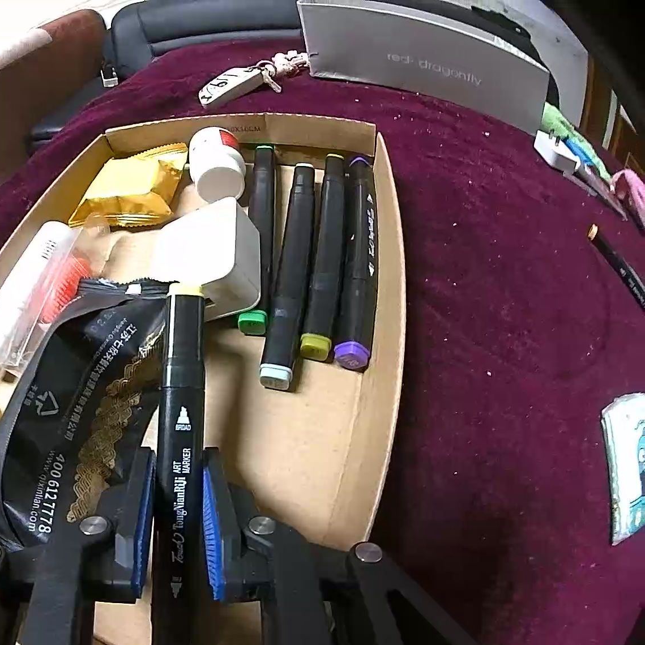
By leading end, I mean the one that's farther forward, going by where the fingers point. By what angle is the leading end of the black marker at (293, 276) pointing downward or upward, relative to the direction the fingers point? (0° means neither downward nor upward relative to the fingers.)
55 degrees up
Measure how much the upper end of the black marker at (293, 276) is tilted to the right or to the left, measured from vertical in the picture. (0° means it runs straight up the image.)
8 degrees right
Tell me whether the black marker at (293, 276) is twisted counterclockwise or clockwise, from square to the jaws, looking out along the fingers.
CW
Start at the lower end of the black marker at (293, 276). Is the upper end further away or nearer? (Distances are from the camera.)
Further away
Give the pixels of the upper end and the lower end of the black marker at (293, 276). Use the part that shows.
(304, 163) and (274, 389)
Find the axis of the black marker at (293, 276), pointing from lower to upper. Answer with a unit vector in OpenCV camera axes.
x=0.10, y=-0.84, z=0.54
